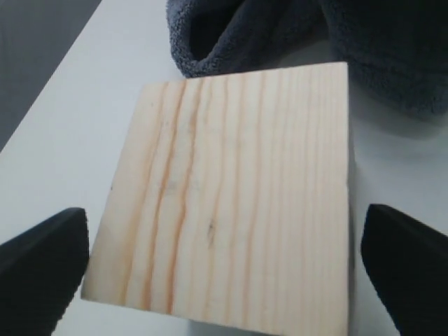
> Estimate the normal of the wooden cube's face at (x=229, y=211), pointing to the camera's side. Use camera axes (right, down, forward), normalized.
[-0.34, -0.38, -0.86]
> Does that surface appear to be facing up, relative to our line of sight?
Yes.
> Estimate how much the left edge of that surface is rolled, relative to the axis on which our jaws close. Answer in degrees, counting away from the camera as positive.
20
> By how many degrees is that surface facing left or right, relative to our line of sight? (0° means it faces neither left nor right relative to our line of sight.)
20 deg left.
